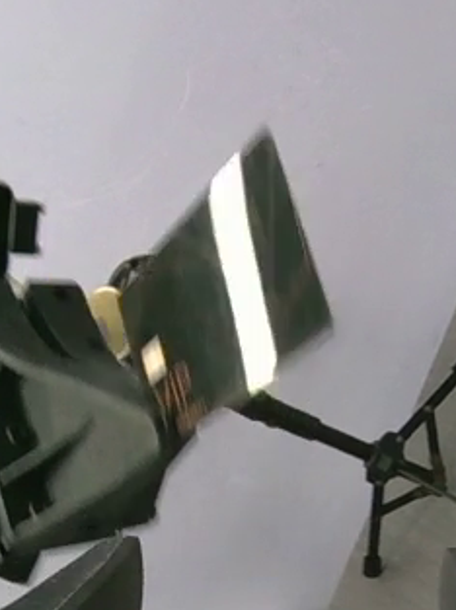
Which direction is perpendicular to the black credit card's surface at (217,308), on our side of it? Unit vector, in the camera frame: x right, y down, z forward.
[-0.79, 0.04, -0.61]
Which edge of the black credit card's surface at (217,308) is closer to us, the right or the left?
right
